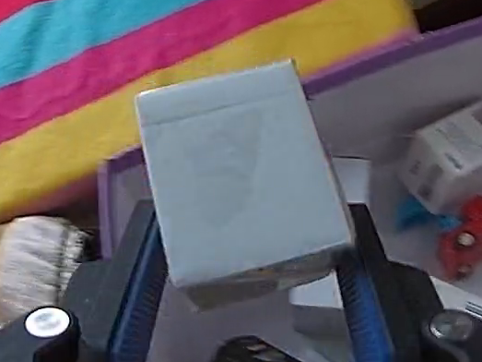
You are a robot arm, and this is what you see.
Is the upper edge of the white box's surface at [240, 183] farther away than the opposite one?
yes
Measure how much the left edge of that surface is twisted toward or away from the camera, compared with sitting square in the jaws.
1° away from the camera
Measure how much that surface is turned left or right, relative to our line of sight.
2° left
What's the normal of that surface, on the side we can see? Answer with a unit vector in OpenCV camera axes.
[-0.02, -0.34, -0.94]
